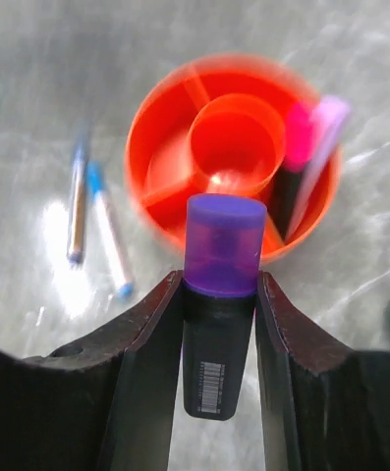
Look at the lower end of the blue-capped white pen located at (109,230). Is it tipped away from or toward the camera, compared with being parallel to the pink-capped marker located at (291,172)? Toward the camera.
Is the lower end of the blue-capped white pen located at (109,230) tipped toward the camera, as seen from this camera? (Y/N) Y
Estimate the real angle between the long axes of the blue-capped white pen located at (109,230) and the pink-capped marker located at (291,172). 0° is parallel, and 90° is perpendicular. 42 degrees.
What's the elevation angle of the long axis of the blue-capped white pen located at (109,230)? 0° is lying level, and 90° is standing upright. 2 degrees.
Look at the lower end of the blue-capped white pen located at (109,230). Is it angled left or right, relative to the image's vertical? Right.
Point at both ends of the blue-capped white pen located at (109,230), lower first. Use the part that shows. (127,297) and (90,162)
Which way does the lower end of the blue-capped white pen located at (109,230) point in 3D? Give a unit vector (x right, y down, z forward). x=0.28, y=0.95, z=-0.14
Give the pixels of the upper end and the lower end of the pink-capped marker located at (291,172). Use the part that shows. (307,104) and (276,237)
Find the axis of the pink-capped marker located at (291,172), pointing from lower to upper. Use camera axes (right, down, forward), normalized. x=0.11, y=-0.88, z=-0.46
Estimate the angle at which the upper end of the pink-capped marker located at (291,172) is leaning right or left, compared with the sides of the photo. 13 degrees right.
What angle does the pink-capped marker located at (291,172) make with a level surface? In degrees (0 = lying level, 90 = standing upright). 37 degrees.
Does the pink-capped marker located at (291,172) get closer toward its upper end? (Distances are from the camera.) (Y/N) Y
